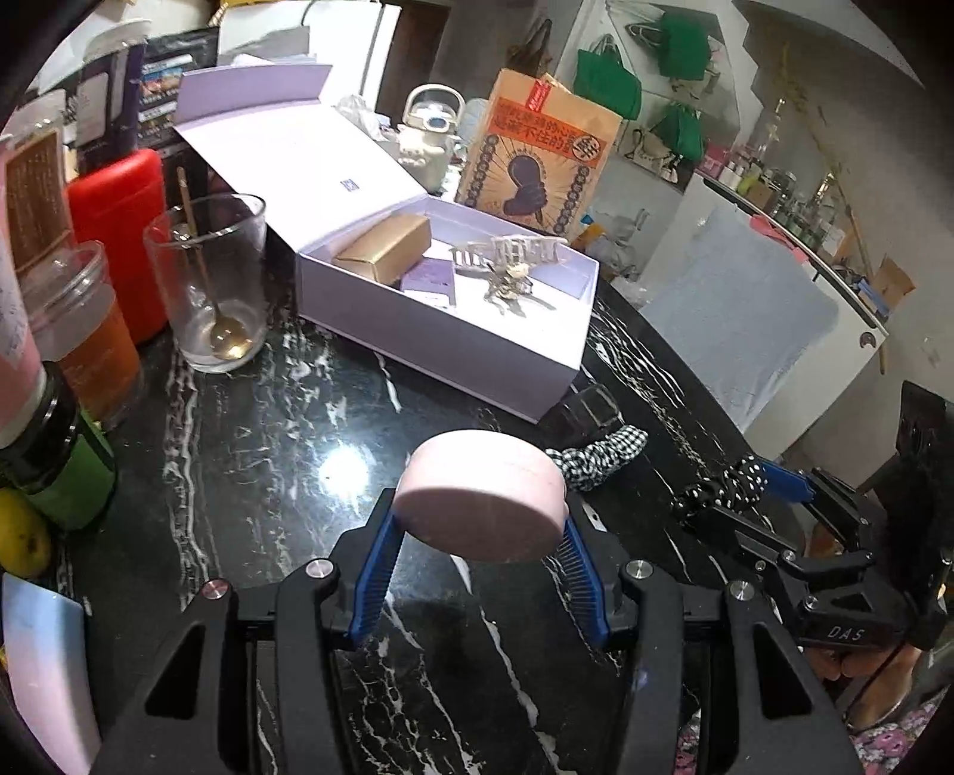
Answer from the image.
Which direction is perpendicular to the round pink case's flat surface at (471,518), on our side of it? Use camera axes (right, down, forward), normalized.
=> [-0.19, 0.65, -0.74]
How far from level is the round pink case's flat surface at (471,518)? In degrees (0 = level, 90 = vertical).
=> 88 degrees
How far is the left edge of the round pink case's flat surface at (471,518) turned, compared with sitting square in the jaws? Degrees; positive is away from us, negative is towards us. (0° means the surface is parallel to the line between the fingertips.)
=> 11
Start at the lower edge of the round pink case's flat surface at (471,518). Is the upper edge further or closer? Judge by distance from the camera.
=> closer
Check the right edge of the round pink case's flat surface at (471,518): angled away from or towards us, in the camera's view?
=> towards us
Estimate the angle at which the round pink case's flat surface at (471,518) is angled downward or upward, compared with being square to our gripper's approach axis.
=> downward by 29 degrees
